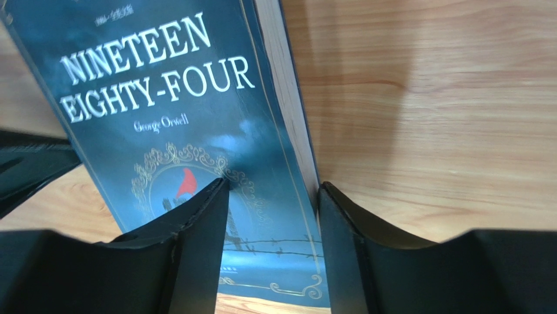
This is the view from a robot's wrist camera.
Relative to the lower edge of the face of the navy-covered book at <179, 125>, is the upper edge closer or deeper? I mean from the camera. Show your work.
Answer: Normal (right, down, forward): x=-0.26, y=0.43, z=-0.86
Result: closer
